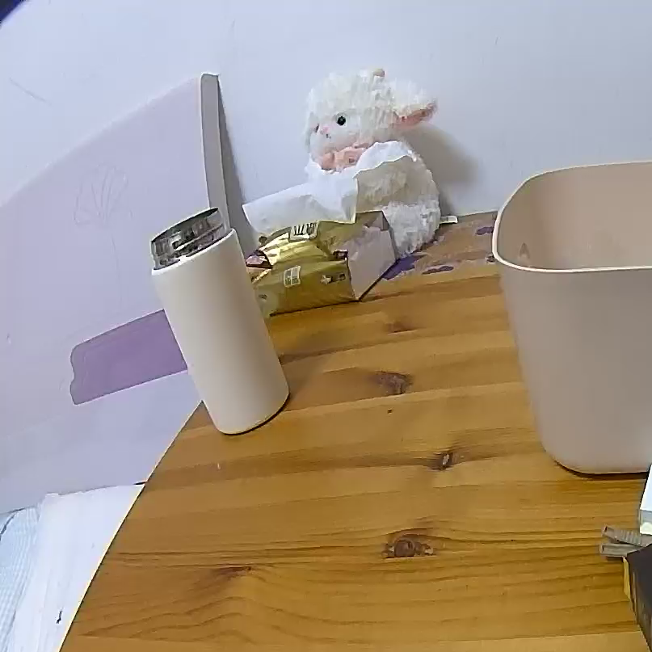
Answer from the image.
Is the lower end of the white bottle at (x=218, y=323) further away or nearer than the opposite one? further away
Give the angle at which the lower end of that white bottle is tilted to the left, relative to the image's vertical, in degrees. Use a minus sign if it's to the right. -18
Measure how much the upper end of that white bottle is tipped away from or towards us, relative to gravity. 2 degrees towards
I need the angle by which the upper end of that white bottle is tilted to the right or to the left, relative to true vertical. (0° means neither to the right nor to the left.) 3 degrees right
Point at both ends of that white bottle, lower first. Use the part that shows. (x=255, y=427) and (x=189, y=218)
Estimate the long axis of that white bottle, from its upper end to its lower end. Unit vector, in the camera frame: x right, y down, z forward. [0.26, 0.89, 0.38]
